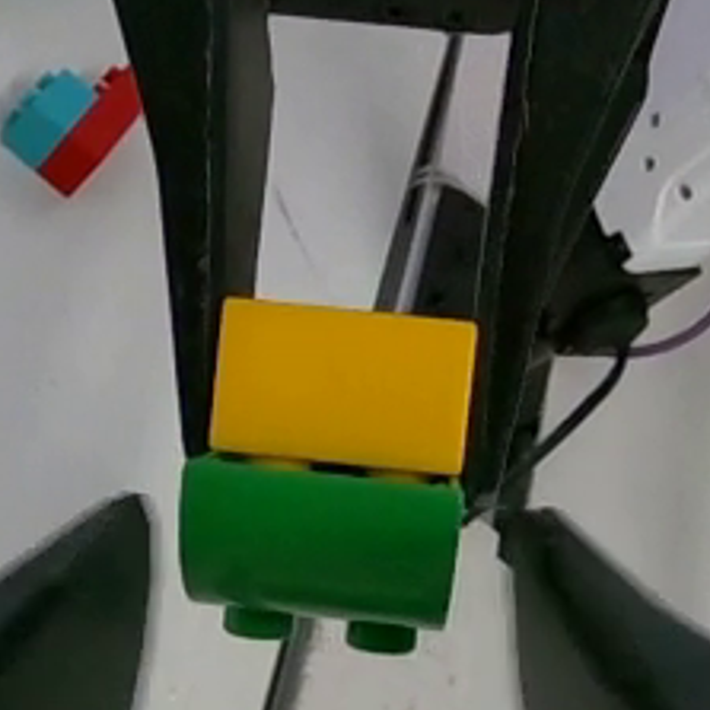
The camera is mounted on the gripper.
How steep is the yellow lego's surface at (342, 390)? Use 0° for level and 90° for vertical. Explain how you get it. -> Normal (right, down, forward): x=-0.06, y=0.01, z=-1.00
Up: x=0.62, y=-0.41, z=-0.67
Result: 51°
